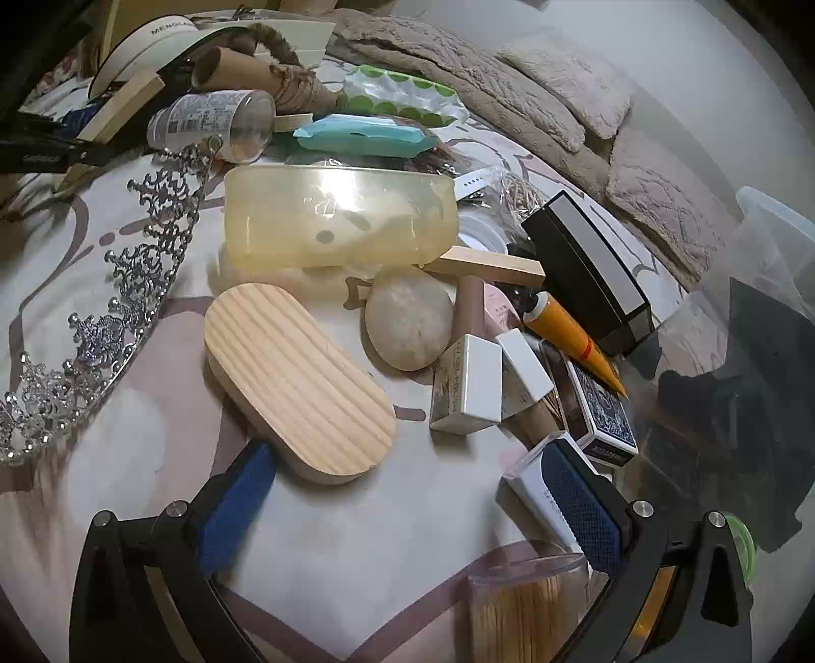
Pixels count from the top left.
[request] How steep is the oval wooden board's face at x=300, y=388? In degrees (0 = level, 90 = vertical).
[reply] 2 deg
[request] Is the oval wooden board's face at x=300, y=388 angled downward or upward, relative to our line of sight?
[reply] Up
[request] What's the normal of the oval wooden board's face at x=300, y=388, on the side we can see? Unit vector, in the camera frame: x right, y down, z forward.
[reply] (0.38, -0.55, -0.74)
